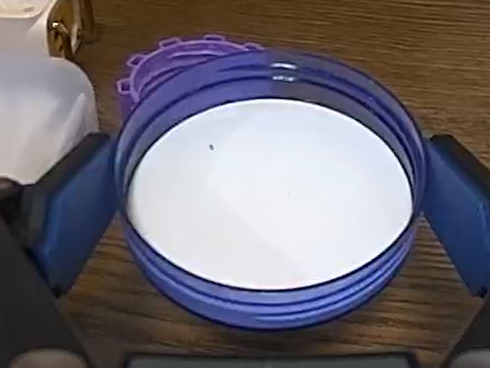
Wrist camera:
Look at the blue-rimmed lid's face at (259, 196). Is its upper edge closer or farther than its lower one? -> farther
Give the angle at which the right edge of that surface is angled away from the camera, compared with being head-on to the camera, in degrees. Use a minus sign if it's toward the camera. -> 2
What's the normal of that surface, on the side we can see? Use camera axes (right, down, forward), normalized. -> (0.01, -0.56, -0.83)
